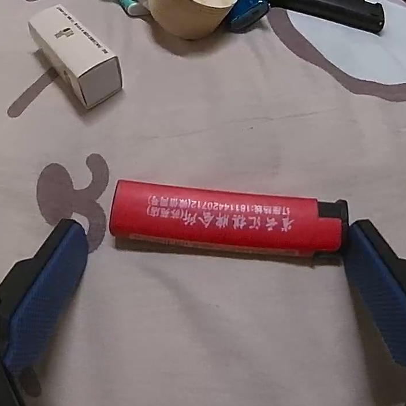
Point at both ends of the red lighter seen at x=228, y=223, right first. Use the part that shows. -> x=347, y=233 and x=111, y=206
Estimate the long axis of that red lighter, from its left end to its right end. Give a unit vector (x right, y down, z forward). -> [0.99, 0.13, 0.01]
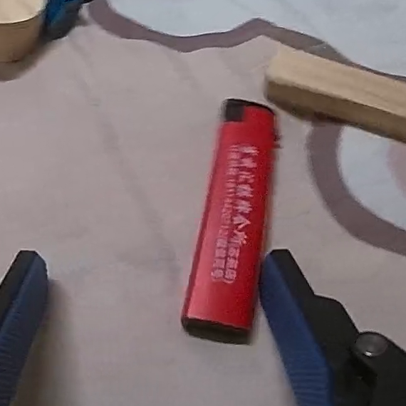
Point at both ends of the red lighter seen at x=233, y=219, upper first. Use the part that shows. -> x=251, y=101 and x=210, y=336
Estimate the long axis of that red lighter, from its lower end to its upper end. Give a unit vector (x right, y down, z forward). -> [0.18, -0.86, 0.47]
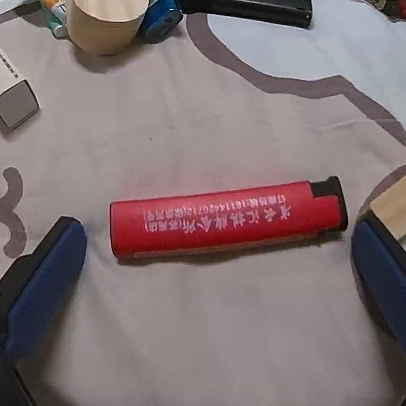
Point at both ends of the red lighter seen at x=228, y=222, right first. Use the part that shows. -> x=346, y=202 and x=109, y=233
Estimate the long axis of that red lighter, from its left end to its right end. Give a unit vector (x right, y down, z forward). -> [0.99, -0.12, 0.02]
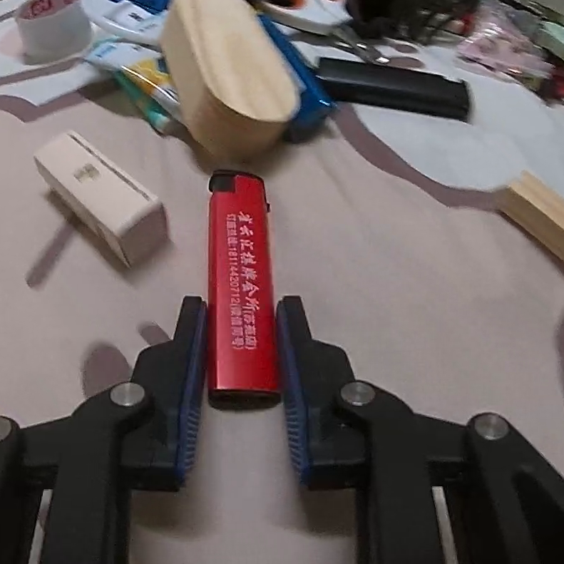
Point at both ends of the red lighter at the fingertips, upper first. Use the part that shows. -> x=236, y=170 and x=244, y=407
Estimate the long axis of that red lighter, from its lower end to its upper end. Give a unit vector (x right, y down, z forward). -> [-0.08, -0.86, 0.50]
